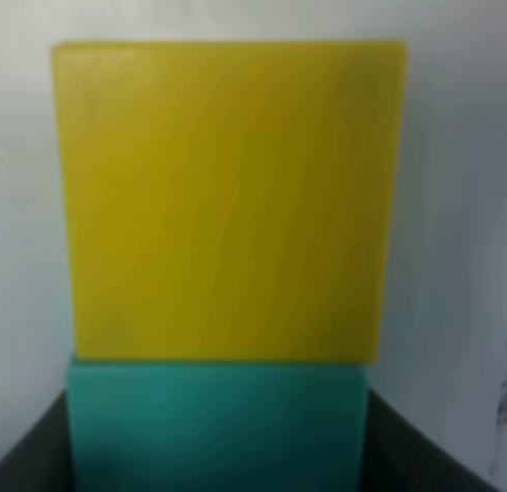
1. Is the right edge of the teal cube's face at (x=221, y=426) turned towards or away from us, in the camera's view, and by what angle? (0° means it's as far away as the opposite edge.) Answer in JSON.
{"direction": "away", "degrees": 3}
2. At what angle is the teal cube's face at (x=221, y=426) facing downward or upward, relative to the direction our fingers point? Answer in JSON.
{"direction": "up", "degrees": 4}
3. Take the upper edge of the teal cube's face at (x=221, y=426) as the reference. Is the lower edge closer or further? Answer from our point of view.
Further
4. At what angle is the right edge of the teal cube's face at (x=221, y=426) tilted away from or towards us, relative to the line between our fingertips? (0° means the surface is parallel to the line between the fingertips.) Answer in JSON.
{"direction": "towards", "degrees": 2}
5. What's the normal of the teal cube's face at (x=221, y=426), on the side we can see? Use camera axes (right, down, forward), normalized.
x=0.10, y=0.32, z=-0.94
